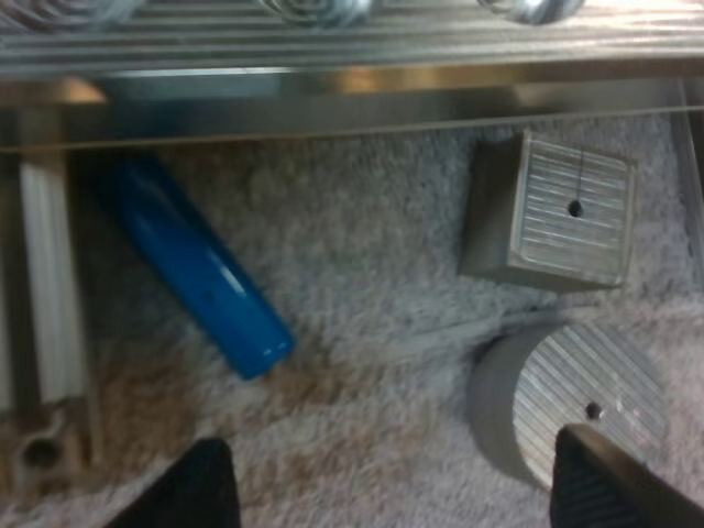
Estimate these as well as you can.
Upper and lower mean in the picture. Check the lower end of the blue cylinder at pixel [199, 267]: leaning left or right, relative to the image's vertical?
Right
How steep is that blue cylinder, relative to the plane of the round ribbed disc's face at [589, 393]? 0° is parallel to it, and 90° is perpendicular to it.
4 degrees
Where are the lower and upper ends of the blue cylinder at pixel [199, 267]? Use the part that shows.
[274, 365] and [119, 163]
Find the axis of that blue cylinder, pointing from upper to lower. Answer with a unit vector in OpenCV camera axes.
[0.60, 0.80, -0.01]
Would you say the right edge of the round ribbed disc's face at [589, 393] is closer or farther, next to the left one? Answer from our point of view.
Farther
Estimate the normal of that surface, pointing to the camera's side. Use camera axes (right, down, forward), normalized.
[0.27, -0.14, -0.95]
